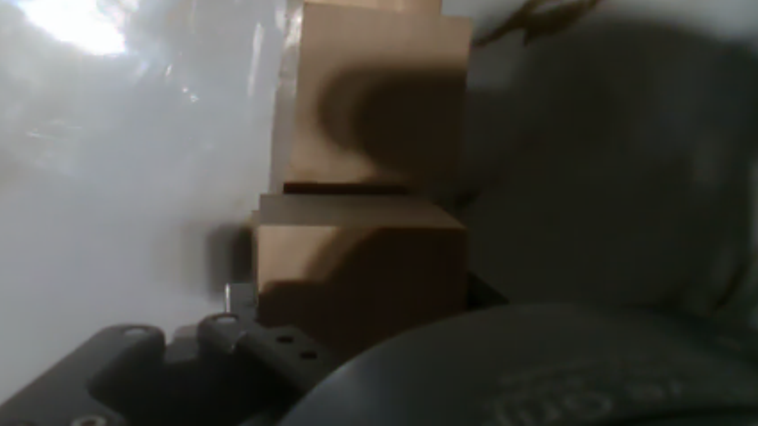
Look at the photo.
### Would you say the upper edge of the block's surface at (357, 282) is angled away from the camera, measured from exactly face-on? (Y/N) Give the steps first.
Normal (right, down, forward): [0.18, 0.20, -0.96]
Result: N

